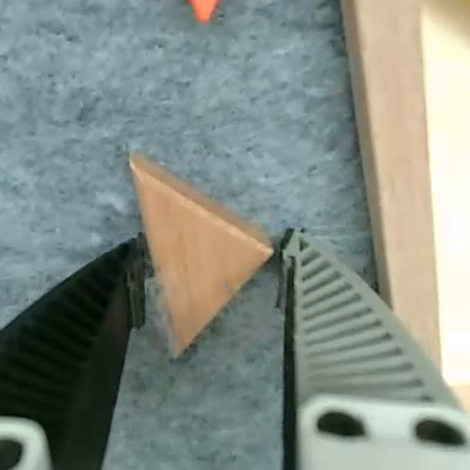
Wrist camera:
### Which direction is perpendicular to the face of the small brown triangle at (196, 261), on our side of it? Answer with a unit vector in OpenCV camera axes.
x=0.05, y=0.53, z=-0.85

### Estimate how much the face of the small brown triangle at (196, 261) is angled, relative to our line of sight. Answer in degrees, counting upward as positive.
-35

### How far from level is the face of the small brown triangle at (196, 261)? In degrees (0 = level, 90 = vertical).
2°

